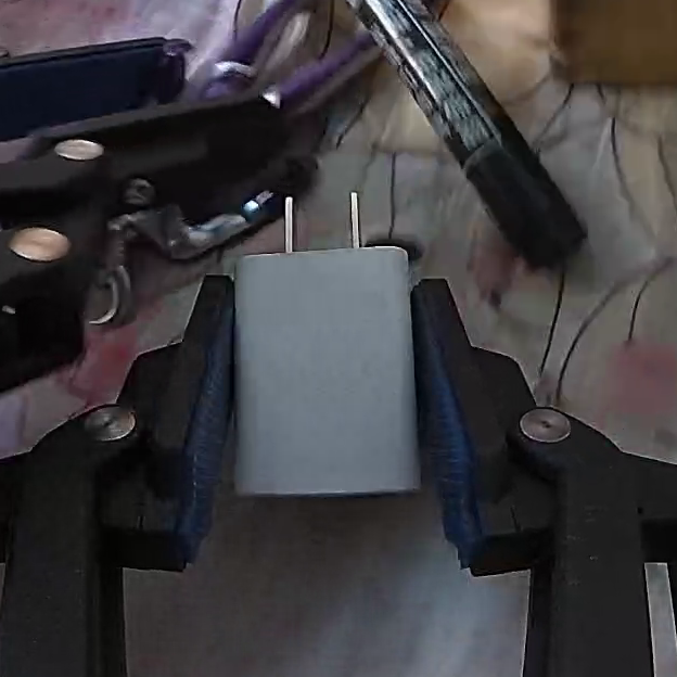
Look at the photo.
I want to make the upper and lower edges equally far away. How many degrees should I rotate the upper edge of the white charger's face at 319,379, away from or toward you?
turn it 3° toward me
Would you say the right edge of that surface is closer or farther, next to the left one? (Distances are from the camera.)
closer
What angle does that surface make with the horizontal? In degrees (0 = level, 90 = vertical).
9°
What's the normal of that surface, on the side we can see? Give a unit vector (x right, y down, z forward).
[-0.14, -0.11, -0.98]
